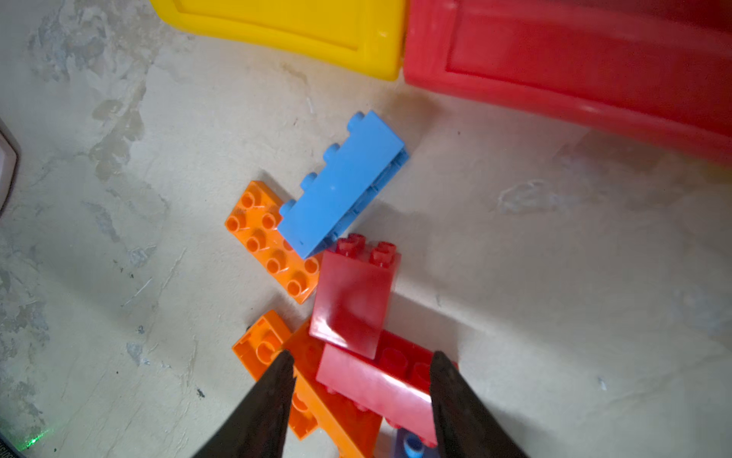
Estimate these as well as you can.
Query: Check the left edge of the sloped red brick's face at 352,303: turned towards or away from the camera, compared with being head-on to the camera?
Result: Away.
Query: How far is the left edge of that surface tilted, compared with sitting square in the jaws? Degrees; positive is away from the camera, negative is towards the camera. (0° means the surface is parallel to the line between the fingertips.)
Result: 17
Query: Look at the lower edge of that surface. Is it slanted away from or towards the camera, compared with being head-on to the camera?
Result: Away.
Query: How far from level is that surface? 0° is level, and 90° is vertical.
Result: 2°.
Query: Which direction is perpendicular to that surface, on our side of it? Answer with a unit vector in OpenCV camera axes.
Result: (-0.27, 0.13, -0.96)
